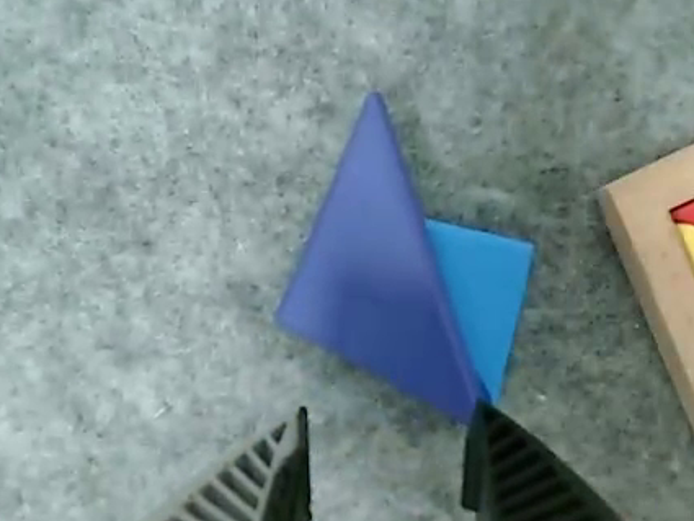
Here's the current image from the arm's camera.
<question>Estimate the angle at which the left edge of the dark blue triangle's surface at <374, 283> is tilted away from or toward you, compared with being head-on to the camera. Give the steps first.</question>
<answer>Normal (right, down, forward): [-0.18, 0.02, -0.98]
Result: 8° away from me</answer>
